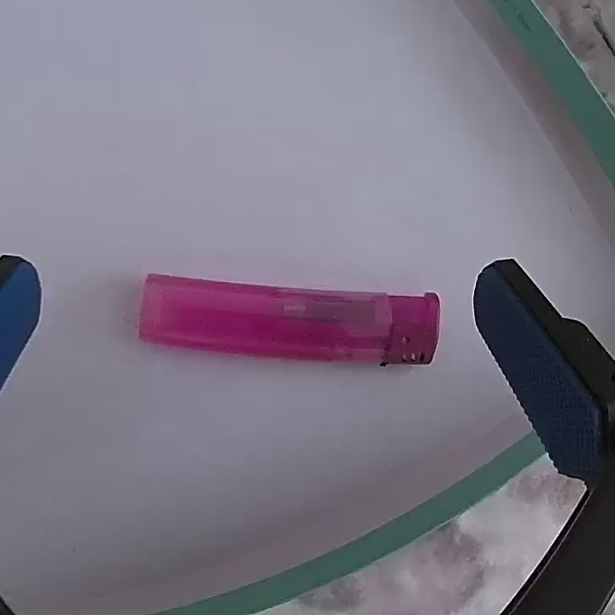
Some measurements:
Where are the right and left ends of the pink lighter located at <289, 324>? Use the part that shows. <438, 332> and <141, 305>
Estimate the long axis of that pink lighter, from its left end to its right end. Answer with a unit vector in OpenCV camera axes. (0.99, 0.09, 0.07)
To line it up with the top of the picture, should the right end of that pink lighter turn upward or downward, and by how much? Turn it up by 5 degrees.
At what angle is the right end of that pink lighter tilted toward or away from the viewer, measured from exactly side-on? Away by 2 degrees.
